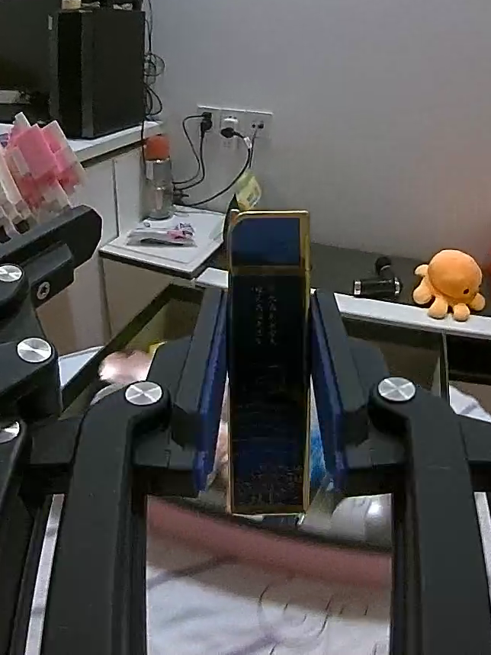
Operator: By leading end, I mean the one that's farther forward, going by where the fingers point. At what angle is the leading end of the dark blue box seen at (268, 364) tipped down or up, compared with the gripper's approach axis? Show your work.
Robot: Ends: upper (270, 211); lower (266, 515)
Axis, lower to upper (right, down, forward): x=0.01, y=-1.00, z=-0.07
Fingers: x=0.04, y=-0.53, z=0.85
Result: Up by 62°.
